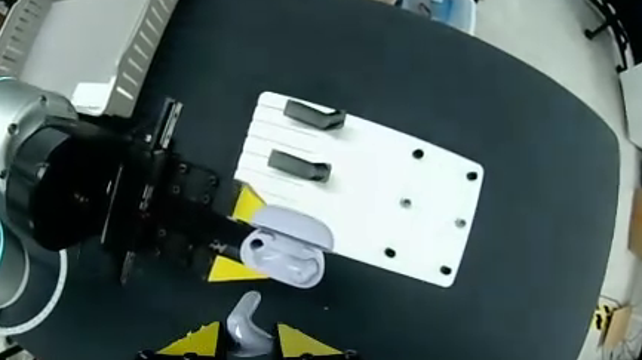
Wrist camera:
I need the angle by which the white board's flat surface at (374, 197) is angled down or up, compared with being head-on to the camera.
Up by 1 degree
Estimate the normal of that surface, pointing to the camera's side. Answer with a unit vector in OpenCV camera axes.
x=0.05, y=-0.08, z=-1.00
